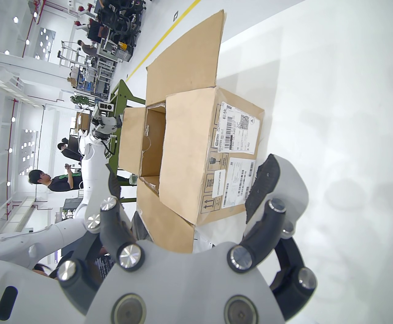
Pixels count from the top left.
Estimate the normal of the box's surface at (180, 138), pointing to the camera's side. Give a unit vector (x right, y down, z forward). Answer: [-0.76, -0.01, -0.65]
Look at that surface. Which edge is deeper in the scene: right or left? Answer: The left edge.
